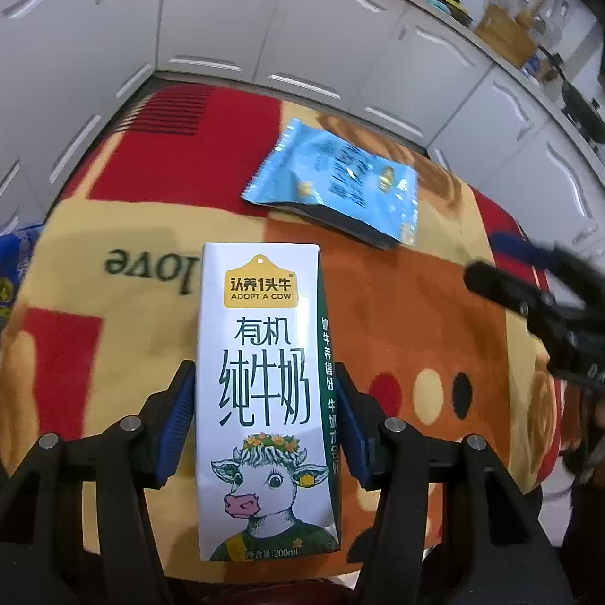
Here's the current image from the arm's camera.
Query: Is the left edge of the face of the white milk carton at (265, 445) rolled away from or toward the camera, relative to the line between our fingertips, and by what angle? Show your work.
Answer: Normal (right, down, forward): [0.17, -0.43, -0.89]
Line between the fingertips: [0.99, 0.01, 0.15]
Result: 2° toward
